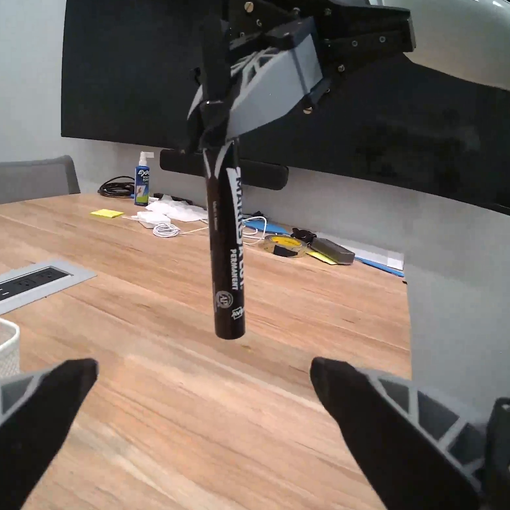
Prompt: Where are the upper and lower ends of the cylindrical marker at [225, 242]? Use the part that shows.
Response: [221, 141] and [230, 339]

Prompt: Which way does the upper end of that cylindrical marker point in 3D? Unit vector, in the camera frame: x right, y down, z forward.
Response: (-0.01, -0.95, -0.31)

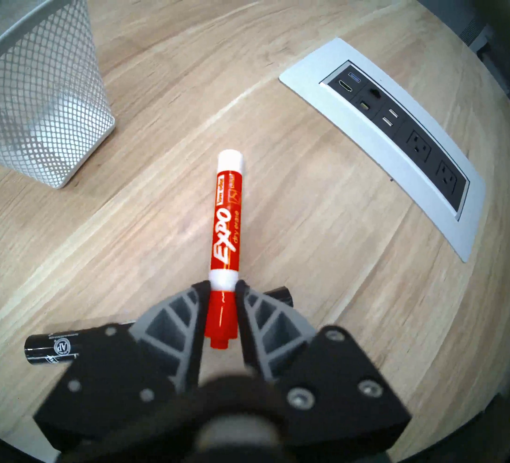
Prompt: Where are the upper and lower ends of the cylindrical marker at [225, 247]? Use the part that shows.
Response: [232, 149] and [219, 348]

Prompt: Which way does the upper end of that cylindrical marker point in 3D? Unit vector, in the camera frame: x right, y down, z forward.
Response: (0.03, -0.96, 0.27)

